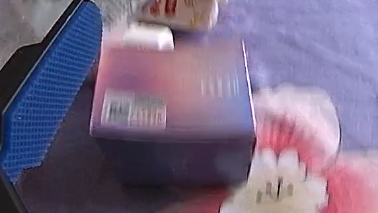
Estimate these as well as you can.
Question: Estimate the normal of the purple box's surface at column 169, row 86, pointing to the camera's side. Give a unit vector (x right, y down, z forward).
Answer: [-0.04, -0.46, -0.88]

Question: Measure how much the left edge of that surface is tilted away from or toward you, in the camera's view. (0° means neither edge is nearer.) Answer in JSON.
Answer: {"direction": "away", "degrees": 5}

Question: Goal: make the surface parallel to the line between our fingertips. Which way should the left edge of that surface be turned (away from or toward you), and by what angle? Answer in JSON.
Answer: {"turn": "away", "degrees": 5}

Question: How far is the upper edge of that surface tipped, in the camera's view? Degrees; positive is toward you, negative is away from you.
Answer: -30

